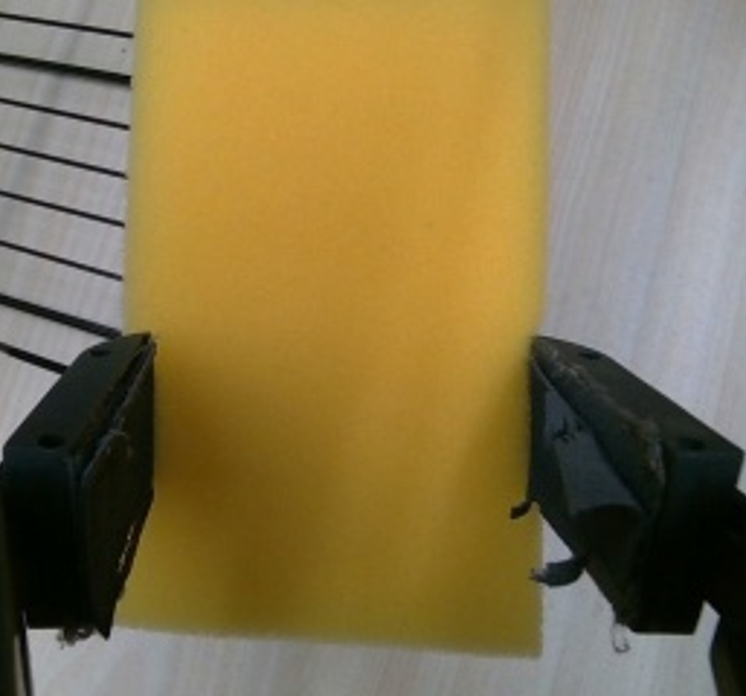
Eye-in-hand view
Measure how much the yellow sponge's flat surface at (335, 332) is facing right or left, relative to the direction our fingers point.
Left by 5°.
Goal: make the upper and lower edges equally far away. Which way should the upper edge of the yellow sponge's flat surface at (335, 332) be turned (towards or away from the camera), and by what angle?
Turn it towards the camera by 5°.
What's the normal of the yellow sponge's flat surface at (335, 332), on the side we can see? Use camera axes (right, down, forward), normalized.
x=0.07, y=-0.06, z=-1.00
